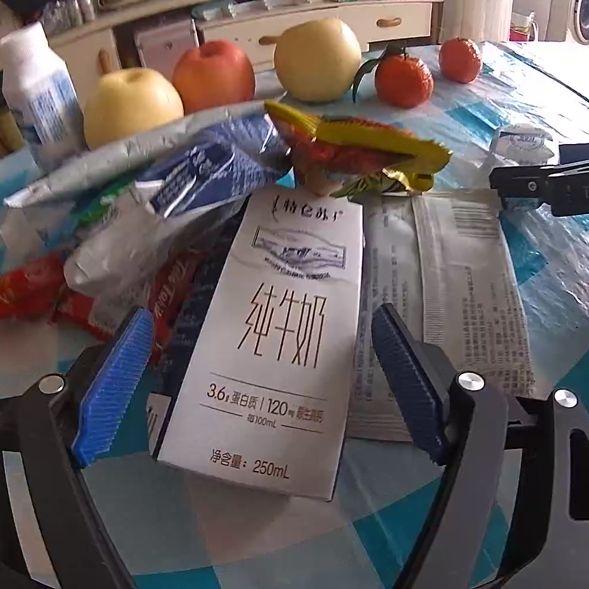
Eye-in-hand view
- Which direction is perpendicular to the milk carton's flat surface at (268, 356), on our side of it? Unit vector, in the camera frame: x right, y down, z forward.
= [0.20, -0.52, -0.83]
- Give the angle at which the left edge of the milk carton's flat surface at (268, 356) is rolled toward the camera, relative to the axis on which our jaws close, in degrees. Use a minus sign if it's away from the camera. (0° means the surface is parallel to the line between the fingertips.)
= 7
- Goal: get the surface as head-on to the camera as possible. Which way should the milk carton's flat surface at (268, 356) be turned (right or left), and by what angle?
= Turn it left by 9 degrees.
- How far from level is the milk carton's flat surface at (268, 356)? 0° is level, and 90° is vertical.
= 14 degrees.
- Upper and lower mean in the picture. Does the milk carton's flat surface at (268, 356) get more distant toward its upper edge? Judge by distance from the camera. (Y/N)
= Y
